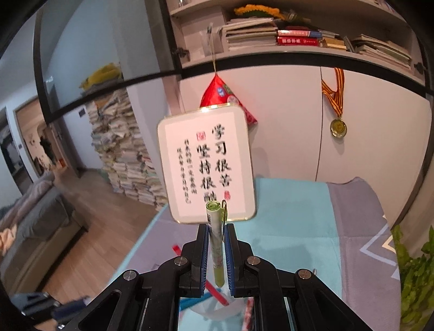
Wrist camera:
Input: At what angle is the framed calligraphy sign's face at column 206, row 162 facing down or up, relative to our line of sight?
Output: Down by 4 degrees.
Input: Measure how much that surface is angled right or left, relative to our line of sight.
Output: Left by 12 degrees.
